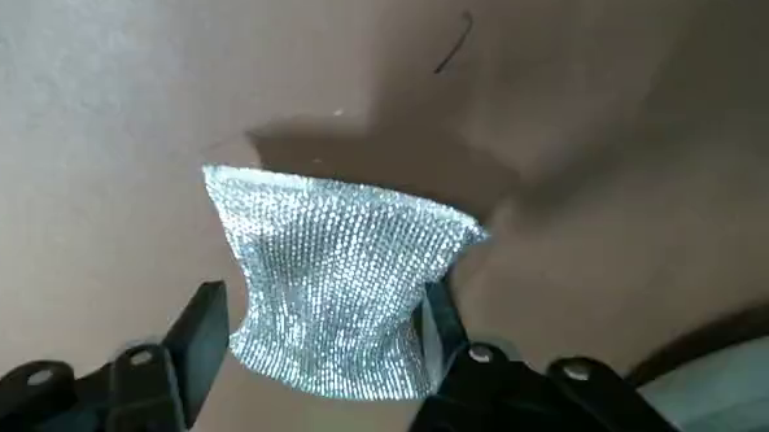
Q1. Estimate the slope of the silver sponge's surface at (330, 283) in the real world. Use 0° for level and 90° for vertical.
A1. 7°

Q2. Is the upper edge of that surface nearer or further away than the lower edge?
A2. nearer

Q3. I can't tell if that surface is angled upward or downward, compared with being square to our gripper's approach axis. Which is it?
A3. down

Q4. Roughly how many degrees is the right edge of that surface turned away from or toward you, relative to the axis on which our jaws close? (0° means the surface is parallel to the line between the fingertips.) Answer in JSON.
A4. {"direction": "toward", "degrees": 5}

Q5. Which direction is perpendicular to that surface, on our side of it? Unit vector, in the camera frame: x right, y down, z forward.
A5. (-0.04, 0.58, -0.81)

